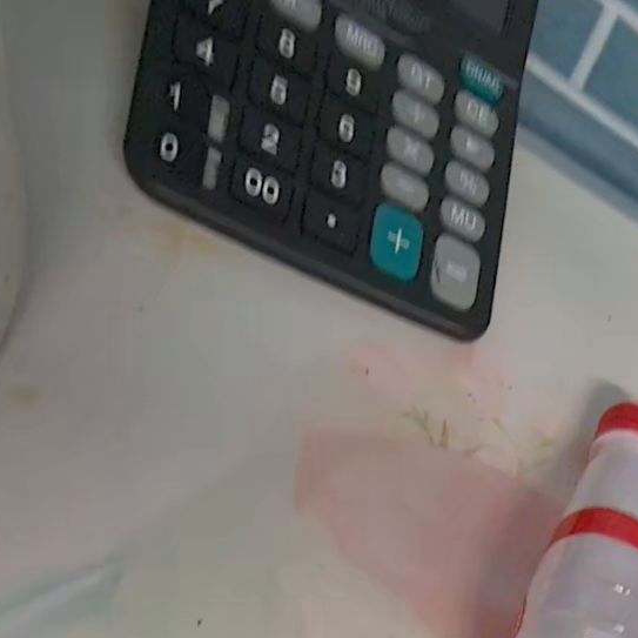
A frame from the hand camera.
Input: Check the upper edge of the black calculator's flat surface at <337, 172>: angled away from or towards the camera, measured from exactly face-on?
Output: Away from the camera.
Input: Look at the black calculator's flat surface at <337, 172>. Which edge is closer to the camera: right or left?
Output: The left edge.
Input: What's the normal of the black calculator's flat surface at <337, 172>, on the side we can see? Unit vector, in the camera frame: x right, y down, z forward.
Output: (0.18, -0.46, -0.87)
